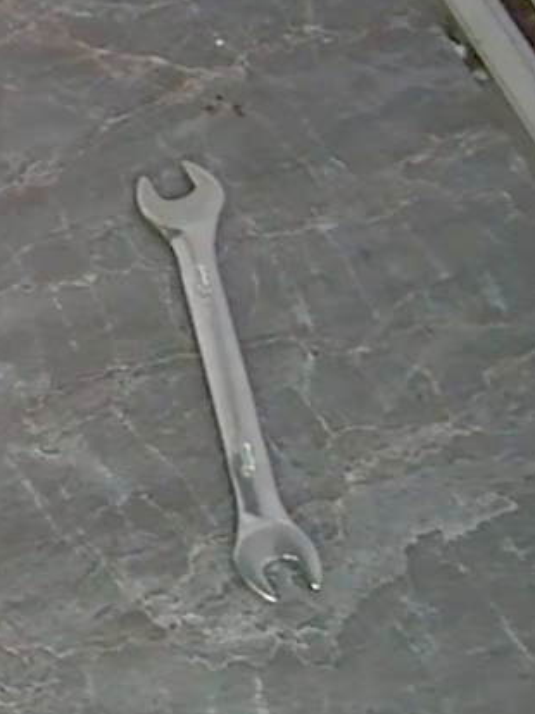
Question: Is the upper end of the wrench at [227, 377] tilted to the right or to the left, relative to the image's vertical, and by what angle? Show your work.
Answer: Ends: upper [173, 165]; lower [283, 601]
Result: 14 deg left.

